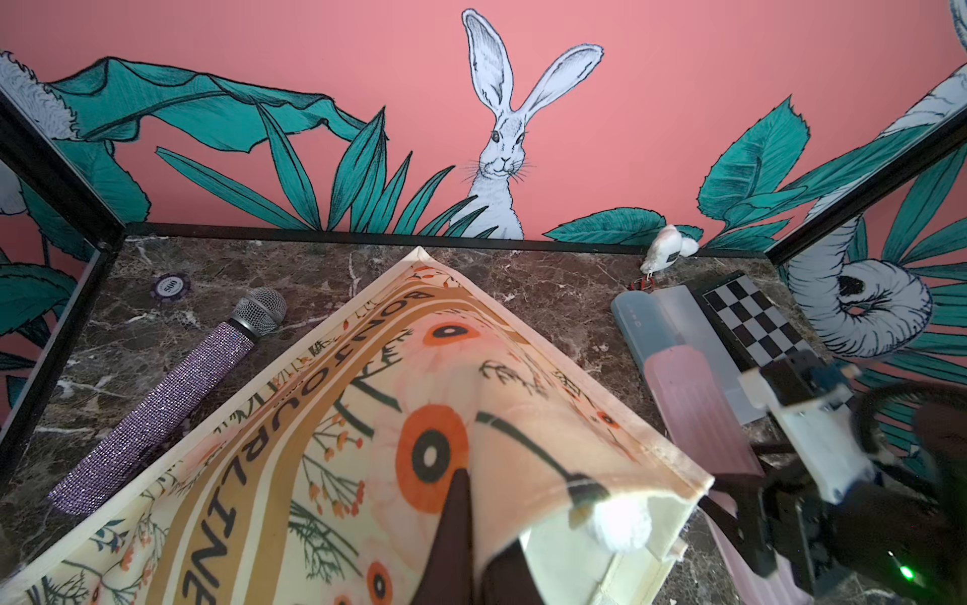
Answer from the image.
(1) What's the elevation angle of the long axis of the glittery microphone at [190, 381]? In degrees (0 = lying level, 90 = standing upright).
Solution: 4 deg
